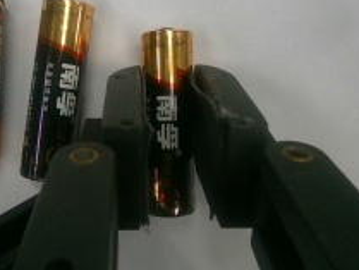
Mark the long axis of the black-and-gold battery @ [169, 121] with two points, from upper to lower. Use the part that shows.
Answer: [166, 28] and [172, 215]
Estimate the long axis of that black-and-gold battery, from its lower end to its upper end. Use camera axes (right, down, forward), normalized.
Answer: x=-0.03, y=-1.00, z=-0.08
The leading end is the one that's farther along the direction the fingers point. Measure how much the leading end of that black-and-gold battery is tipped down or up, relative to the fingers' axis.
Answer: 72° up
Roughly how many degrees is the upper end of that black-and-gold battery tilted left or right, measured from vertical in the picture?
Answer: 2° left
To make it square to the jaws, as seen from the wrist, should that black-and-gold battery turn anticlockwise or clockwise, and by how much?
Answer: turn it 2° clockwise
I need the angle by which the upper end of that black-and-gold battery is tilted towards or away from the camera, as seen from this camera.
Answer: 3° towards
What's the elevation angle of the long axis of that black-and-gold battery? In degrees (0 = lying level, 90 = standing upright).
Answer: 0°
